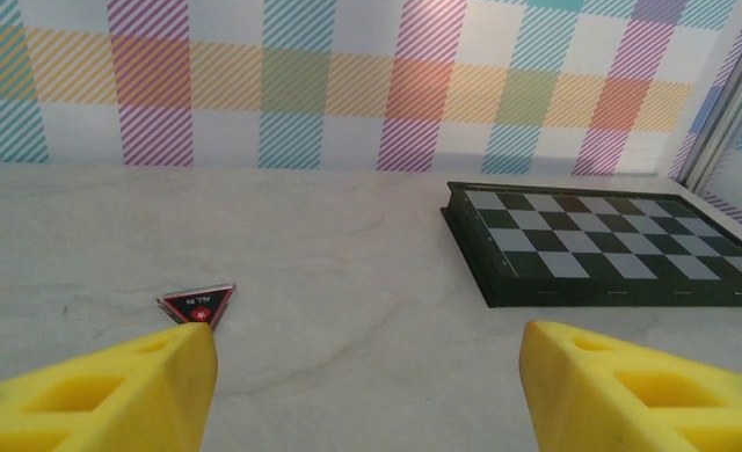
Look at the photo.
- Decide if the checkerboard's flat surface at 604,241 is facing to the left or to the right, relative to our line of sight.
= To the right.
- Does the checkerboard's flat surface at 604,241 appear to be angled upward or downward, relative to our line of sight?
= Upward.
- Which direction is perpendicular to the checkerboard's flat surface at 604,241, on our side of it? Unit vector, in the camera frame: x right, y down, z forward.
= [0.15, -0.81, -0.57]
